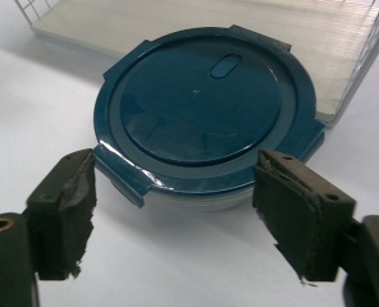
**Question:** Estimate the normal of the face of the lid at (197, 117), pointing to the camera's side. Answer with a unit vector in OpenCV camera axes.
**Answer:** (-0.09, -0.50, -0.86)

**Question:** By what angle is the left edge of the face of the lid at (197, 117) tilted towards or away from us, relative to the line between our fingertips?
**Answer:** 12 degrees away.

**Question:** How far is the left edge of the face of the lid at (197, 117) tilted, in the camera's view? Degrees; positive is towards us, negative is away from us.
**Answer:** -5

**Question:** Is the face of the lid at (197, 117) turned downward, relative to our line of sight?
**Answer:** No.

